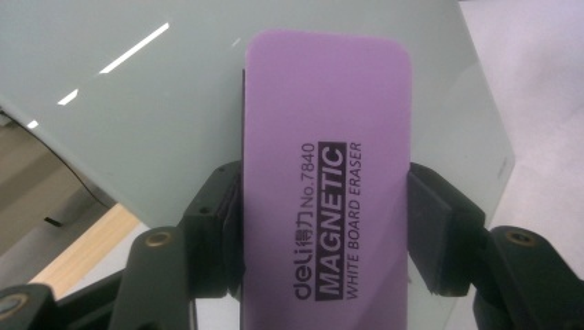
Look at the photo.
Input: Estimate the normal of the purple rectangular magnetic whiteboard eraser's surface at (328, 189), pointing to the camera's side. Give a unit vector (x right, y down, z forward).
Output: x=0.13, y=0.00, z=-0.99
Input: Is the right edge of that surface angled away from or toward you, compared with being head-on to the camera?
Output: Away
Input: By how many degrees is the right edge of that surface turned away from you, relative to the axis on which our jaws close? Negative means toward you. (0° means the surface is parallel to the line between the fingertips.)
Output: 7
